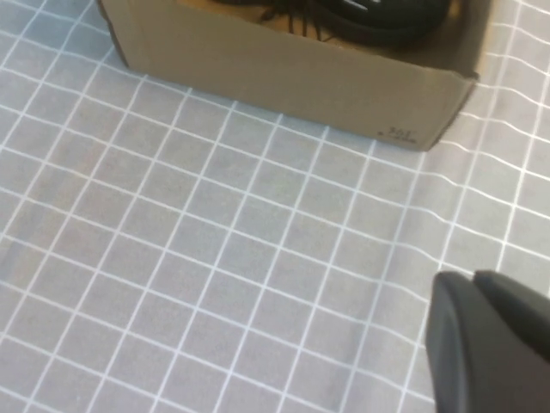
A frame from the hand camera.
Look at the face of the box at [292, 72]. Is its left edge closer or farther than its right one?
Farther
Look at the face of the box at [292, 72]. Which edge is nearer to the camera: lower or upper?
The upper edge
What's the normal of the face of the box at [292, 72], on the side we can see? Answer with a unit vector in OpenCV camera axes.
(-0.31, 0.90, -0.30)
